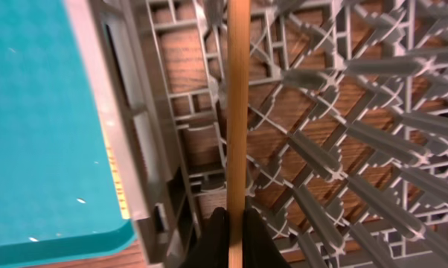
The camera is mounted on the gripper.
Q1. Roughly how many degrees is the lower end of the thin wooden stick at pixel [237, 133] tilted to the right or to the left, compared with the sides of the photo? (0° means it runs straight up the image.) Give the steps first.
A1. Ends: lower [234, 267]; upper [239, 0]
Result: 1 deg left.

